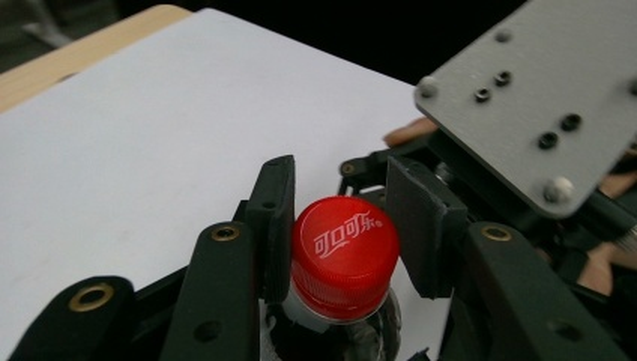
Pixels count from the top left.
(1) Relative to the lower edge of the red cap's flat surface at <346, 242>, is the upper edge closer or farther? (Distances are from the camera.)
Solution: farther
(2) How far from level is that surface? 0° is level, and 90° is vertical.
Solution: 9°
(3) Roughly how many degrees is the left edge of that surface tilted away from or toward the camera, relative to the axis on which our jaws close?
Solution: 0°
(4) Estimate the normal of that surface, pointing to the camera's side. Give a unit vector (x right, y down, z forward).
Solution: x=0.00, y=-0.65, z=-0.76
